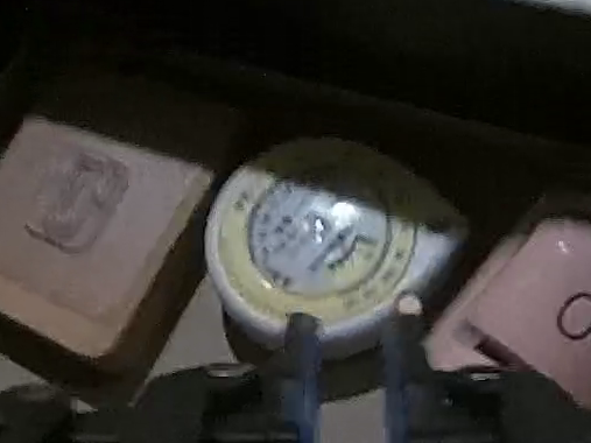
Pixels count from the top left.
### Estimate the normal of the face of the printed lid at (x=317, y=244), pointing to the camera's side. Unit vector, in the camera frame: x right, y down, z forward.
[-0.18, -0.48, -0.86]

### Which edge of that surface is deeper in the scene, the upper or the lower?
Upper

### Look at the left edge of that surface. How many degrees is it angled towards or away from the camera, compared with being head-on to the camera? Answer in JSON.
{"direction": "away", "degrees": 10}

